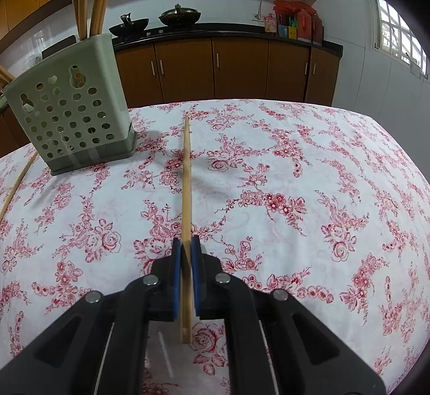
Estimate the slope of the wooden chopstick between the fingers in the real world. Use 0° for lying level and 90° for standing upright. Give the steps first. Ends: upper column 186, row 116; lower column 186, row 343
Axis, lower to upper (right, down, forward): [-0.09, -0.78, 0.62]
Up: [0.03, -0.64, -0.77]
Result: 1 deg
